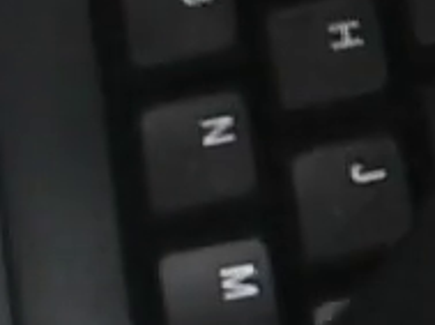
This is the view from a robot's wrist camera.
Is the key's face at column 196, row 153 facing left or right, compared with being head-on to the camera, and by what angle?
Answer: 22° left
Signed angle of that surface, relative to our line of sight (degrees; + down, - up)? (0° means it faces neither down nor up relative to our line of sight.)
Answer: 3
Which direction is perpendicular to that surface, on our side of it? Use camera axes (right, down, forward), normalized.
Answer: (-0.35, 0.06, -0.93)
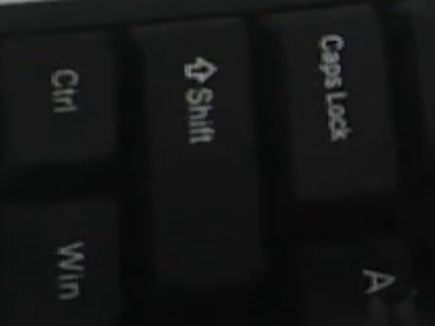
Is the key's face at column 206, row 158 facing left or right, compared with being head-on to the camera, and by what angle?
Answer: 11° left
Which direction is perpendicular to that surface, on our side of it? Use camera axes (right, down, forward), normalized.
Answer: (-0.17, -0.27, -0.95)
